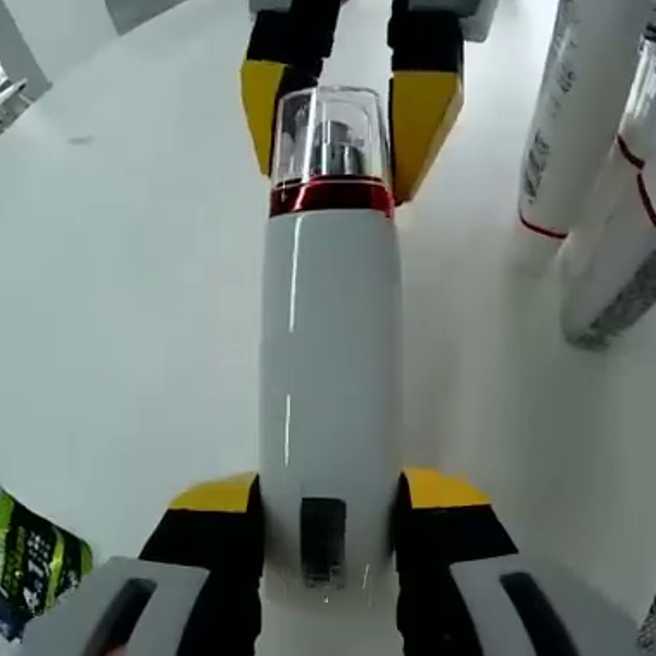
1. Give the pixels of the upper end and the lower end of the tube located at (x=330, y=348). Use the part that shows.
(x=340, y=88) and (x=316, y=605)
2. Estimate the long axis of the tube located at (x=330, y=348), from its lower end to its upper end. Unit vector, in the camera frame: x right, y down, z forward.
x=0.05, y=-0.99, z=0.15
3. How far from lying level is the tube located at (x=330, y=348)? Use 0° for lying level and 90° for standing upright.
17°
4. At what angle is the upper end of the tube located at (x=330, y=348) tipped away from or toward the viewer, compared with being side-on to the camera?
10° away from the viewer
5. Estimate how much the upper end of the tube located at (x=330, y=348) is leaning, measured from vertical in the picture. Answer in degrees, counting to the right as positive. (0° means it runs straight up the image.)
3
